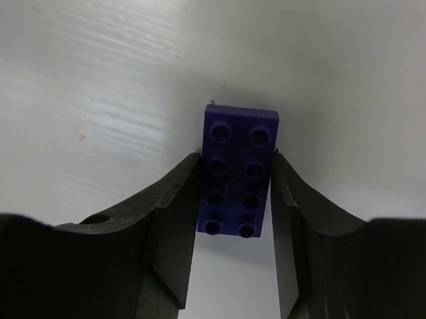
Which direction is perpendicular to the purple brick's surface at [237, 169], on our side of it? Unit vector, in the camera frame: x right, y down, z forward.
x=-0.04, y=0.47, z=-0.88
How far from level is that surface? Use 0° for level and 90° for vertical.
1°
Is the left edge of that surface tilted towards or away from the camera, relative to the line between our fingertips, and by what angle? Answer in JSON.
{"direction": "towards", "degrees": 4}
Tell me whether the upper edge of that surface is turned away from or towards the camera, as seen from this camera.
towards
